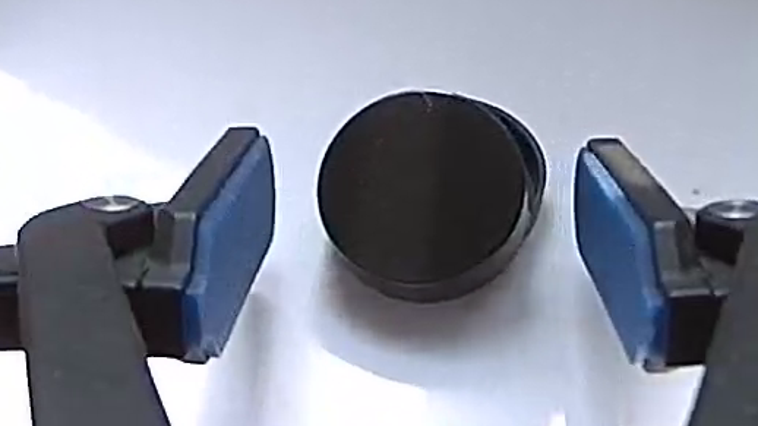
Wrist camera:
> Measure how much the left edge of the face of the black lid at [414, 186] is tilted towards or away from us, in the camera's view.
Away from us by 7°
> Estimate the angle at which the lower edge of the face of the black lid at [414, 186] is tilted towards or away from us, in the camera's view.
Away from us by 5°
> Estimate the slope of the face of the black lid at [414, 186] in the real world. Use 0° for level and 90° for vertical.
43°
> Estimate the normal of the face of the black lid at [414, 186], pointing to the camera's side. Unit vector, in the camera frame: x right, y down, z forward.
x=-0.15, y=0.10, z=-0.98
